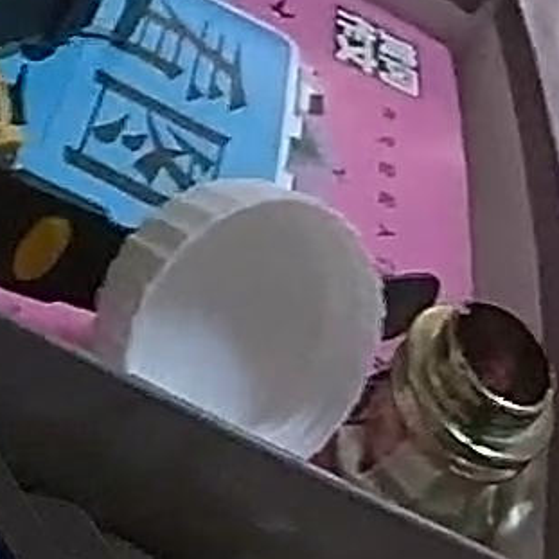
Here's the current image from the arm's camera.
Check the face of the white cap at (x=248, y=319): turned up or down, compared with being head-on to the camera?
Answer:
down
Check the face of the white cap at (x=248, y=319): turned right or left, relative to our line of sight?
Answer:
right
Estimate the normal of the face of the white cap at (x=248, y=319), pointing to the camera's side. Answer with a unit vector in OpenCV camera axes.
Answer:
[0.52, 0.25, -0.82]
